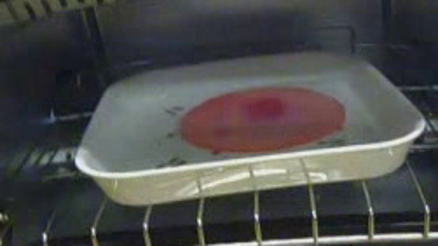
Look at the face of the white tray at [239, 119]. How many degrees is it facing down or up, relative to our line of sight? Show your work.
Normal (right, down, forward): (-0.09, -0.87, -0.48)
Result: 61° up.
